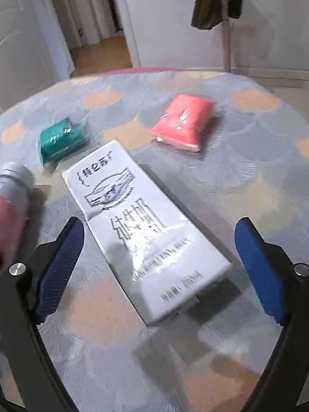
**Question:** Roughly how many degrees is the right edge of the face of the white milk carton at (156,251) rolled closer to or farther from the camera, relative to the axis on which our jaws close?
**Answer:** Closer by 13 deg

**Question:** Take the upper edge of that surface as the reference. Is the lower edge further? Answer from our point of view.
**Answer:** No

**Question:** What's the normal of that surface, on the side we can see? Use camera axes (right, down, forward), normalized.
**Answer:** (-0.24, -0.55, -0.80)

